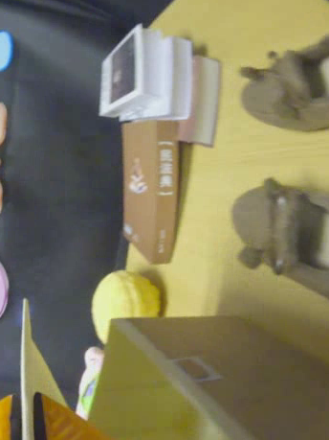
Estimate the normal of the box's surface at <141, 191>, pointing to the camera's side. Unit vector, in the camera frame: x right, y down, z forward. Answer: (-0.91, 0.03, -0.41)
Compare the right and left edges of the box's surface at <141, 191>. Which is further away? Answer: left
